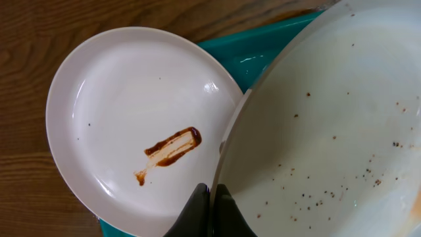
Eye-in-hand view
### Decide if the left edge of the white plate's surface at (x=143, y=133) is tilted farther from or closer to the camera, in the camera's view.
farther from the camera

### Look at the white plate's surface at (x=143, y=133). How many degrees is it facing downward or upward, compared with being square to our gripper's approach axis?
14° upward

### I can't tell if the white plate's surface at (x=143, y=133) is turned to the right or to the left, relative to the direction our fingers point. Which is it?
to the left

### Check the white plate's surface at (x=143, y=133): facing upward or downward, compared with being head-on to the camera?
downward

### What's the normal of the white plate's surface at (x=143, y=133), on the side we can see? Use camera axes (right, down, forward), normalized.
x=-0.22, y=0.21, z=-0.95

